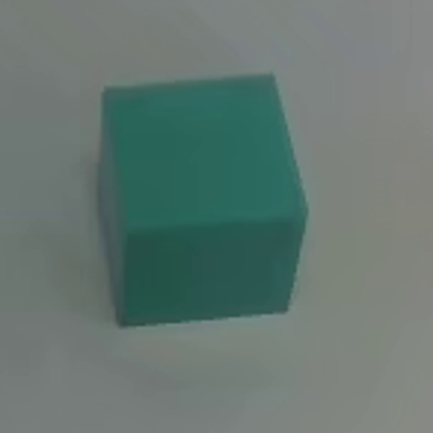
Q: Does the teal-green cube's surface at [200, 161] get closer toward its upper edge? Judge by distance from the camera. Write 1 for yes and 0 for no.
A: 0
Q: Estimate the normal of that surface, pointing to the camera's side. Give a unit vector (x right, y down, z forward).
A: [0.06, -0.58, -0.81]
